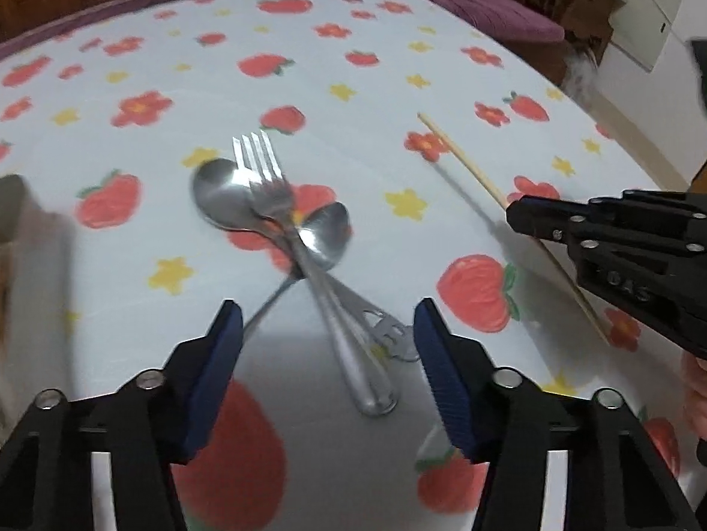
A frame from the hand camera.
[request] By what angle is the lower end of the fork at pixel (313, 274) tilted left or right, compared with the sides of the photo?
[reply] 27° right.
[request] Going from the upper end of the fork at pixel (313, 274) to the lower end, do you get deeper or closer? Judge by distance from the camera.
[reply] Closer.
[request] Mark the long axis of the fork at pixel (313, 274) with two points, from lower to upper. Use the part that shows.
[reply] (387, 413) and (243, 133)
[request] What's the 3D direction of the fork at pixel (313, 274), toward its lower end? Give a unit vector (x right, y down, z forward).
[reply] (0.47, 0.82, -0.34)
